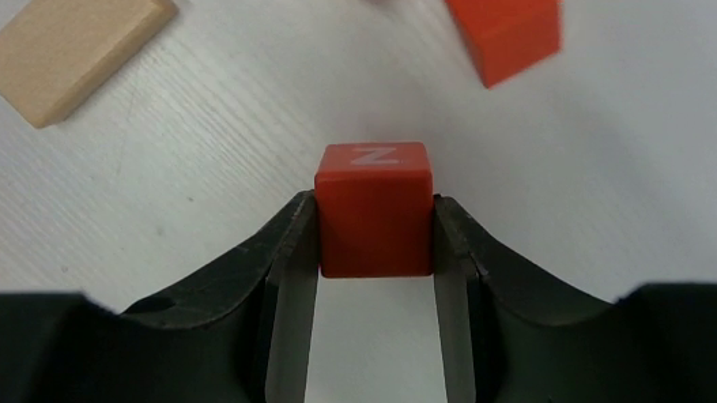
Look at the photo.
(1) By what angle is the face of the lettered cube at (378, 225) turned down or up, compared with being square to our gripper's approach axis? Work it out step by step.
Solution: Normal (right, down, forward): (-0.05, 0.36, -0.93)
Fingers: (0.03, -0.83, 0.55)
Result: Up by 35°
